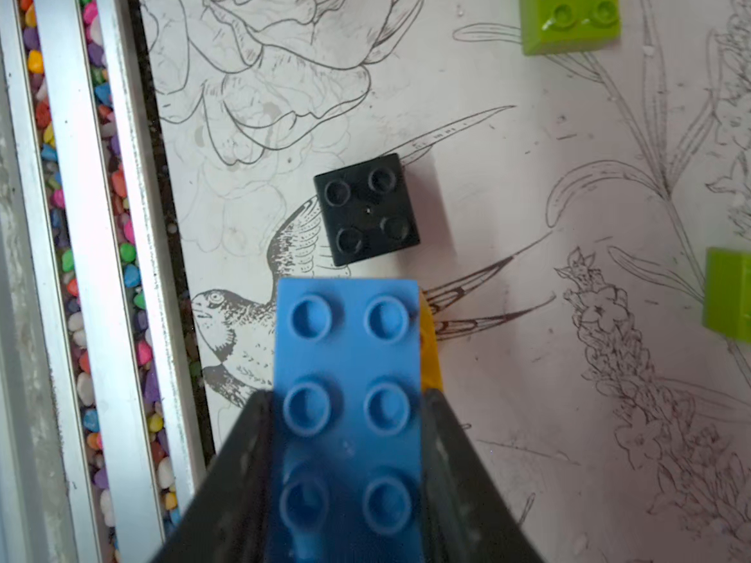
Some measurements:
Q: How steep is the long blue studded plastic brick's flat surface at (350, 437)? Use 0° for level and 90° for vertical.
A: 13 degrees.
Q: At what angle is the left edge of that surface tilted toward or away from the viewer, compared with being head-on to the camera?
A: 2 degrees toward.
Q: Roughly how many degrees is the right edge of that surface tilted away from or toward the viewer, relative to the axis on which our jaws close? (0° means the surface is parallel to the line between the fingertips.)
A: 1 degree away.
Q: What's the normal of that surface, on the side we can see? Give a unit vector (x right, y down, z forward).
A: (0.09, -0.02, -1.00)
